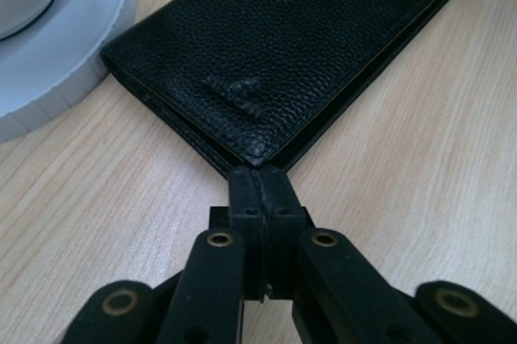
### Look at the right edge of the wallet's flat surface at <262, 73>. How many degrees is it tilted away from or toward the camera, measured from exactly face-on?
Away by 9 deg

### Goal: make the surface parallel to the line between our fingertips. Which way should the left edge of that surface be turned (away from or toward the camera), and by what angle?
0 deg

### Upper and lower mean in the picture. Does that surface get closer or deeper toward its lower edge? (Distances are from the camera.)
Closer

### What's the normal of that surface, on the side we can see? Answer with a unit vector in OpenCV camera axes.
(0.11, -0.39, -0.91)

